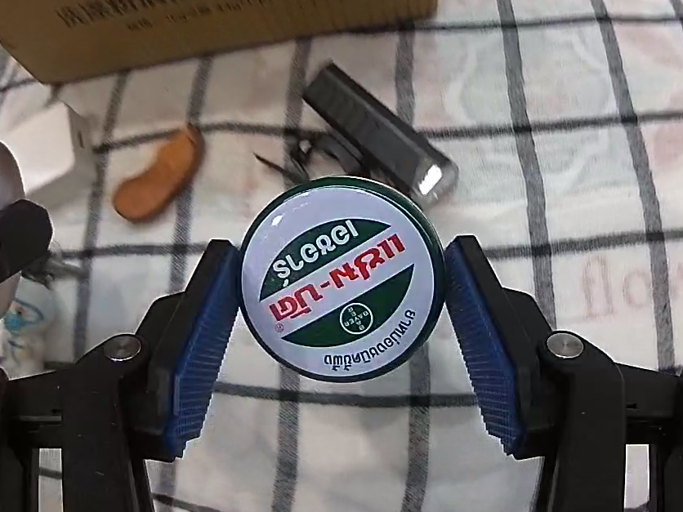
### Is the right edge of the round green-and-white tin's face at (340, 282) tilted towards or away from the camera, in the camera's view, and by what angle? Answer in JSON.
{"direction": "towards", "degrees": 8}

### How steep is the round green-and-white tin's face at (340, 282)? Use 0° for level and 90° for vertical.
16°.

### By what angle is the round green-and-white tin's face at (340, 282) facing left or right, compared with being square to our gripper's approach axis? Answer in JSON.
{"direction": "left", "degrees": 9}

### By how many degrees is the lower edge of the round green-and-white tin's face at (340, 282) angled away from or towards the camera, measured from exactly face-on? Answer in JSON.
{"direction": "away", "degrees": 7}

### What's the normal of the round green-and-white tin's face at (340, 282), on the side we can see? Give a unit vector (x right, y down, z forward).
x=-0.13, y=0.07, z=-0.99

